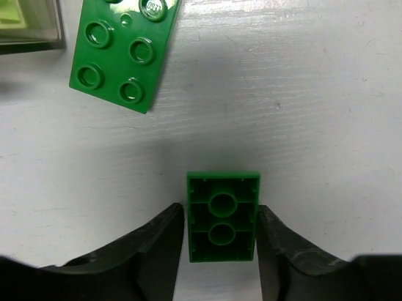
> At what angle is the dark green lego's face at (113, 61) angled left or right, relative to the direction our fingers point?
Right by 6 degrees
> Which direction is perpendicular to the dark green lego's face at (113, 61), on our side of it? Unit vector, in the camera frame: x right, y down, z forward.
x=0.00, y=0.38, z=-0.92
